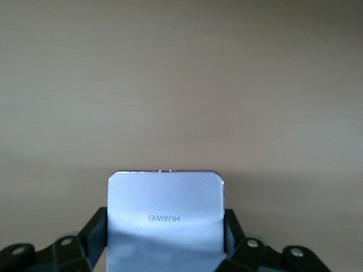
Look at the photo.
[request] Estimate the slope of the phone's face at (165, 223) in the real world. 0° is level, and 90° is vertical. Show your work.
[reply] Normal (right, down, forward): [-0.02, -0.11, -0.99]
Up: [0.05, -0.05, -1.00]
Result: 5°
